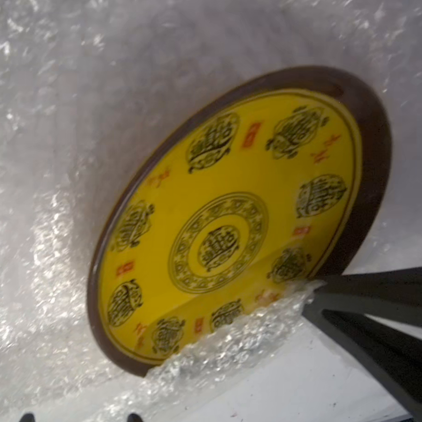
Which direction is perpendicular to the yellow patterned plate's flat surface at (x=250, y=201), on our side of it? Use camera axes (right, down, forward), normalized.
(0.48, 0.43, -0.77)
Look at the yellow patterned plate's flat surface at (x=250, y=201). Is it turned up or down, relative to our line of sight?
Down
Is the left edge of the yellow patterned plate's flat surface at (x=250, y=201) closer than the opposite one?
Yes
